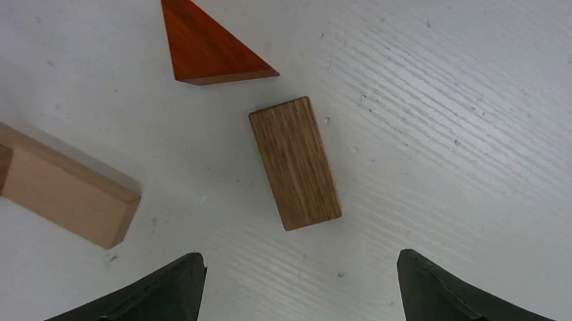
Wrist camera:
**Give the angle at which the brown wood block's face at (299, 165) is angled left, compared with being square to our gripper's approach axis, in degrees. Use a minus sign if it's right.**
4

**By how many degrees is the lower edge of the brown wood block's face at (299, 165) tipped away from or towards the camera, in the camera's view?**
away by 7°

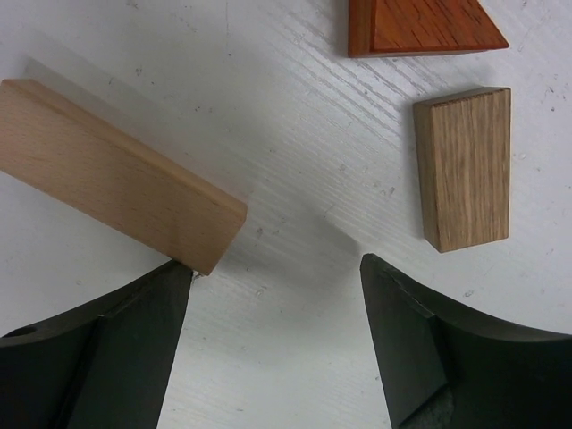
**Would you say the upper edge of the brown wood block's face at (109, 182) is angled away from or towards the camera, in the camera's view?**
towards

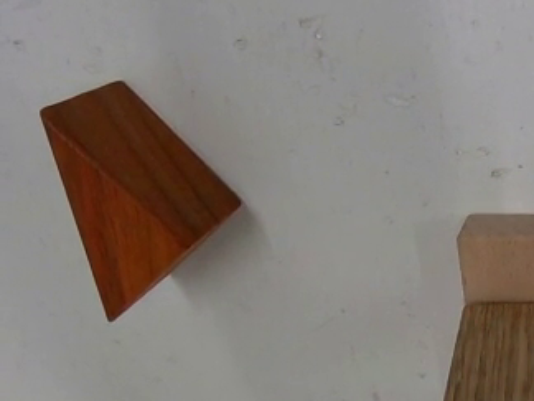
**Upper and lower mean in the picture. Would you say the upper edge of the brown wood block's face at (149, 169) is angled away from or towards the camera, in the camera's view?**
away

